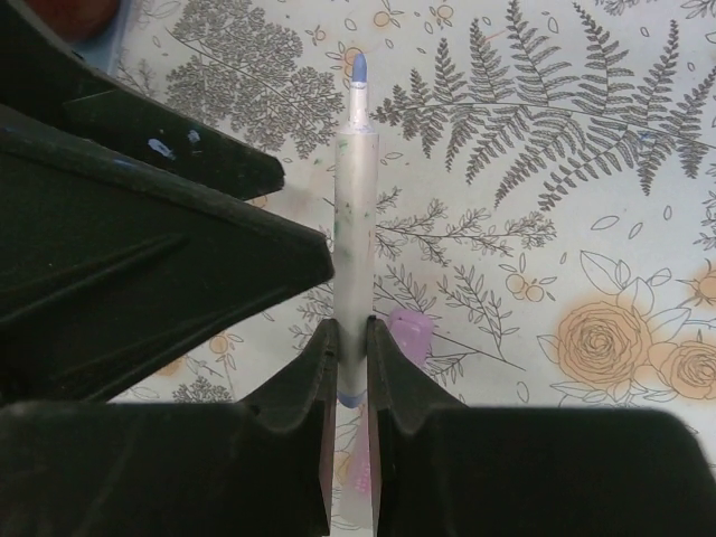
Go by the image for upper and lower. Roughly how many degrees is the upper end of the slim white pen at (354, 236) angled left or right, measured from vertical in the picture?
2° right
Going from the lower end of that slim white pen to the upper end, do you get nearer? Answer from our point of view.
yes
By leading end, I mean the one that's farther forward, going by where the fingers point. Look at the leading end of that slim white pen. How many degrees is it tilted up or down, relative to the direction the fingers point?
58° up
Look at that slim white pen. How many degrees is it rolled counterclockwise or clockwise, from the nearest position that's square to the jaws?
2° clockwise
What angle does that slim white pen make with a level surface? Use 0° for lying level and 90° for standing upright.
15°
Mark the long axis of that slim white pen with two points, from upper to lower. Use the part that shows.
(360, 54) and (349, 407)
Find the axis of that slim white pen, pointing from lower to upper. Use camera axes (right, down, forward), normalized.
(0.03, -0.96, -0.29)
